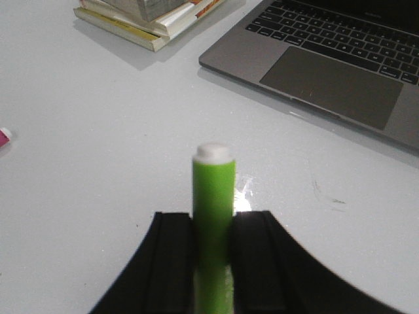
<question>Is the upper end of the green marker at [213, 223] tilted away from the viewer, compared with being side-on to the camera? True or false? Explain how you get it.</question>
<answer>Ends: upper [214, 143]; lower [211, 313]
Axis, lower to upper (right, down, forward): (0.01, -0.95, -0.32)
Result: False.</answer>
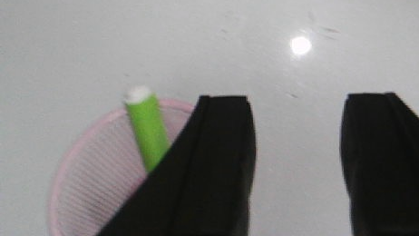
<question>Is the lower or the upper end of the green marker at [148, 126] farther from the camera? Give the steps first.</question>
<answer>Ends: lower [159, 168]; upper [137, 86]
Axis, upper to lower (right, down, forward): (0.18, 0.79, 0.58)
Result: The lower end.</answer>
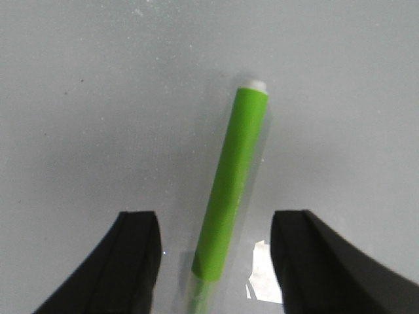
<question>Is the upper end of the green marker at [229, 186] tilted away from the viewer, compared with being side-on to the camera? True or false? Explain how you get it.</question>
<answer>Ends: upper [256, 80]; lower [200, 300]
Axis, lower to upper (right, down, forward): (0.24, -0.97, -0.08)
Result: False.</answer>
